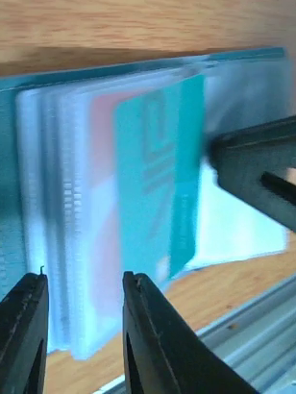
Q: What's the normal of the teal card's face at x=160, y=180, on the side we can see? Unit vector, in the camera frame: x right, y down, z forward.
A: x=0.80, y=0.28, z=-0.53
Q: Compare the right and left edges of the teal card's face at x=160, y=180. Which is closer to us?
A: The left edge
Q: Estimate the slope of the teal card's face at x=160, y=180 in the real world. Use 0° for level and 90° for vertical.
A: 9°
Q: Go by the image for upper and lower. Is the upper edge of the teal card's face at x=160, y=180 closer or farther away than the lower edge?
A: Closer
